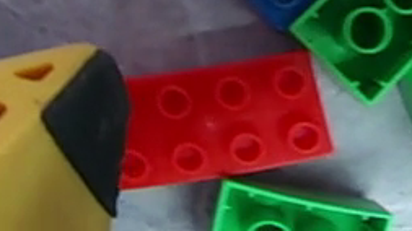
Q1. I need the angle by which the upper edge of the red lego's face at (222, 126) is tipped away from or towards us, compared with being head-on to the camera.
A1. towards by 8 degrees

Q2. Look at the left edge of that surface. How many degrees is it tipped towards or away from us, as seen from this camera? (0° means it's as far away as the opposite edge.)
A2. towards by 2 degrees

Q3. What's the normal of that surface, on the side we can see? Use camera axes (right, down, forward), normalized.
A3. (0.01, 0.12, -0.99)

